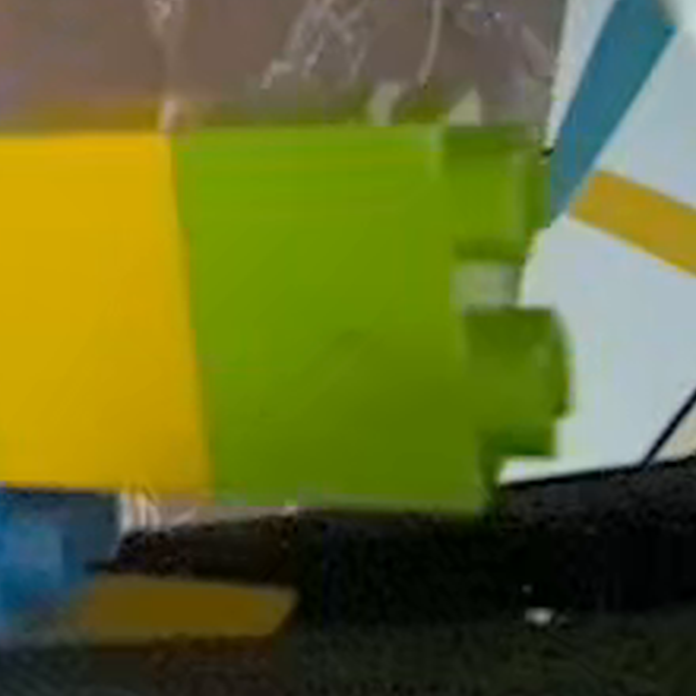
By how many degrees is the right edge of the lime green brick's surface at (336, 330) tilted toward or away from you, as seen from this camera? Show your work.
Normal (right, down, forward): (0.03, 0.21, -0.98)
Result: 2° away

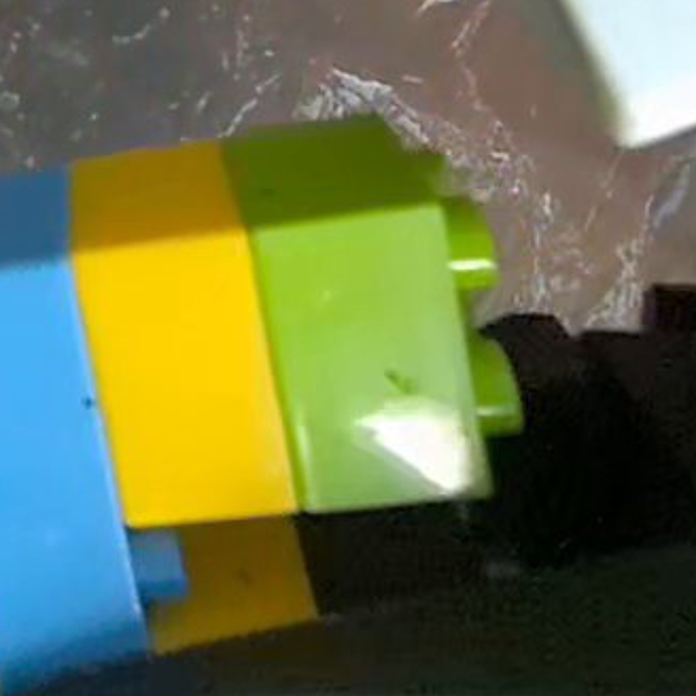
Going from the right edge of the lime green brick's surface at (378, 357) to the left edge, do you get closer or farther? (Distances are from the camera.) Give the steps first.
Normal (right, down, forward): (0.32, 0.39, -0.86)
Result: closer

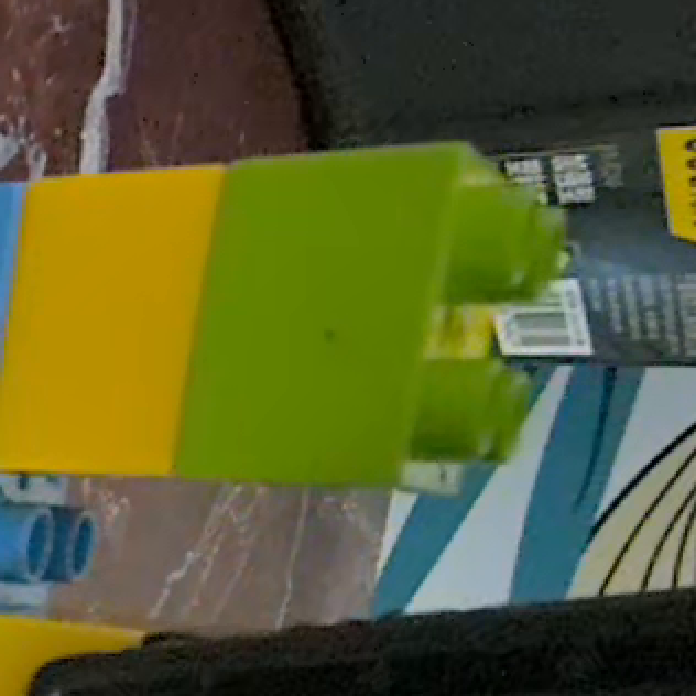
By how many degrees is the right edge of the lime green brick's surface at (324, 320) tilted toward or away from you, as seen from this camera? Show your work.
Normal (right, down, forward): (-0.03, -0.05, -1.00)
Result: 2° toward

